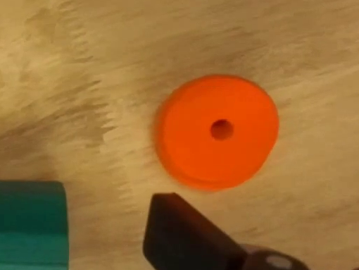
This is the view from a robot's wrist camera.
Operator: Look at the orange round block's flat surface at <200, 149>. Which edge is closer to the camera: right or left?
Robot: The left edge
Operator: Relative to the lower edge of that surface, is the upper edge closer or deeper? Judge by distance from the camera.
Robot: Closer
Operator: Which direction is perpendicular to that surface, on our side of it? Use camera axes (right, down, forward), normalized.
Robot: [0.24, 0.15, -0.96]
